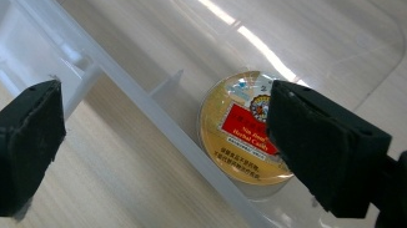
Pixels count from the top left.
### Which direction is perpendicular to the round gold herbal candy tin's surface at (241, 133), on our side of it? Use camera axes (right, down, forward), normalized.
(0.12, -0.09, -0.99)

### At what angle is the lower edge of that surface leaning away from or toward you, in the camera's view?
1° toward me

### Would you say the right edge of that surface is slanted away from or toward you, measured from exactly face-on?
away from me

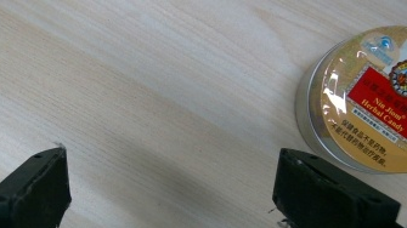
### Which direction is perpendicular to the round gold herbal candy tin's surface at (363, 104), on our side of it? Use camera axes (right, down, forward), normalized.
(0.17, -0.15, -0.97)

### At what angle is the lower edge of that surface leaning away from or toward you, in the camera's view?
11° toward me

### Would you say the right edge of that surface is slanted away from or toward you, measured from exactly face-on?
away from me

